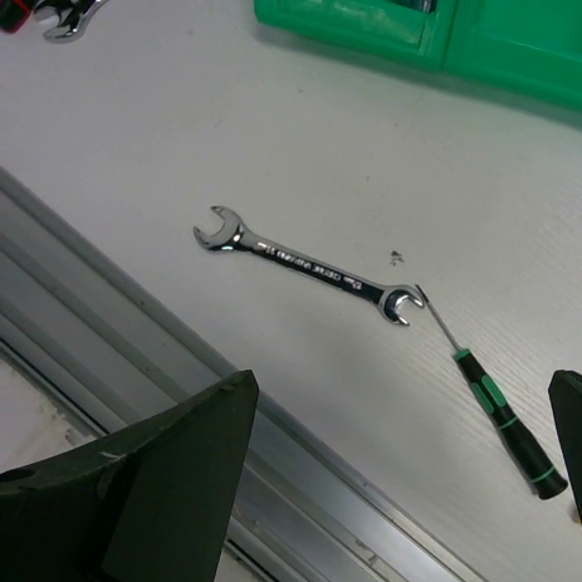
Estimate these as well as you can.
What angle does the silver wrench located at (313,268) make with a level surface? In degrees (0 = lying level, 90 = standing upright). 0 degrees
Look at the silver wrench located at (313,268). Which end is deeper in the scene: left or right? the left end
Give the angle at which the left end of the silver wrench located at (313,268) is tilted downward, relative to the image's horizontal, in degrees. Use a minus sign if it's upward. -22
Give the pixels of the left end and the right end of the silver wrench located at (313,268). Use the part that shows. (197,220) and (420,312)
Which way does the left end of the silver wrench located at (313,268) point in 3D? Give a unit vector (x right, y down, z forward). [-0.89, -0.38, 0.25]
